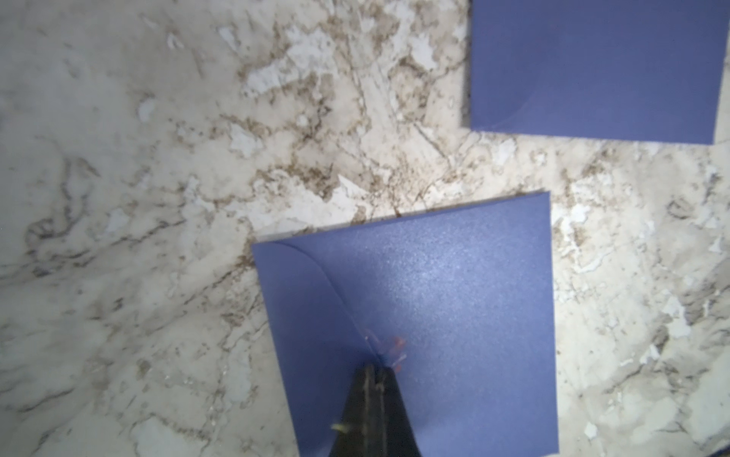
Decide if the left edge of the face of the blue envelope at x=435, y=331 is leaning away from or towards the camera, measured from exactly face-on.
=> Towards the camera
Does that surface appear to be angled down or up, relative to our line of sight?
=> Down
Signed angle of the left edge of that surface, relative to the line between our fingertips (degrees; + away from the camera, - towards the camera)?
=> -8
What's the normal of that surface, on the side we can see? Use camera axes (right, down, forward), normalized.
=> (0.12, 0.14, -0.98)
